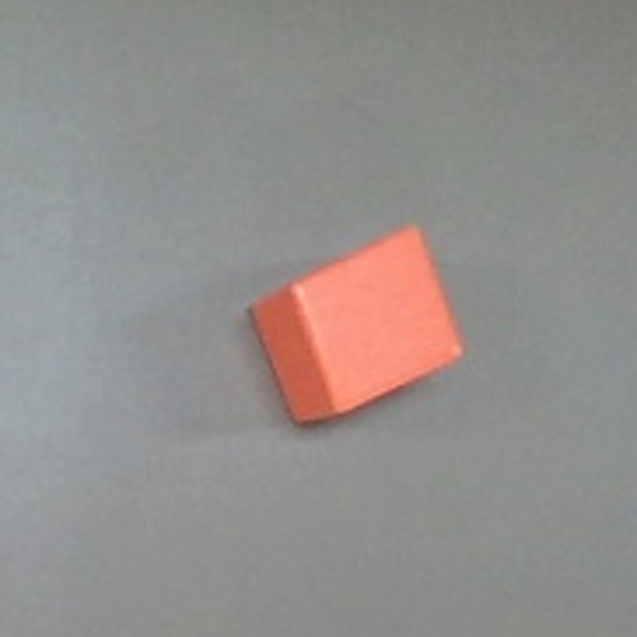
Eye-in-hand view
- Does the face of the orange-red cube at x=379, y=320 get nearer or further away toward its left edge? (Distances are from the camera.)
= nearer
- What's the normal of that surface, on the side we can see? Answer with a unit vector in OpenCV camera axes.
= [0.33, -0.11, -0.94]
